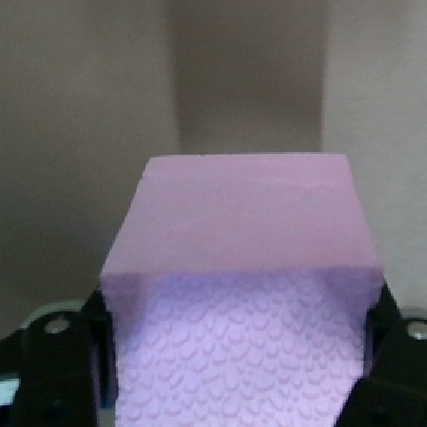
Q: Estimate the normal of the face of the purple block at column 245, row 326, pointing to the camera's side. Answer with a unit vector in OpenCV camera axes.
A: [-0.05, 0.37, -0.93]
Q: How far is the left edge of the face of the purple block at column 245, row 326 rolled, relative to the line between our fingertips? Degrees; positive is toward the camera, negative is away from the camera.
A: 4
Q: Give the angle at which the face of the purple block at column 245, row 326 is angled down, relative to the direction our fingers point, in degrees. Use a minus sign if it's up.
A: 3
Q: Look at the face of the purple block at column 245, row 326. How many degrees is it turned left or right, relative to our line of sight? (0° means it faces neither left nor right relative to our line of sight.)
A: 0 deg.
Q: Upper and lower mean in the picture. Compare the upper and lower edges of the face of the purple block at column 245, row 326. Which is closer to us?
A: Upper.
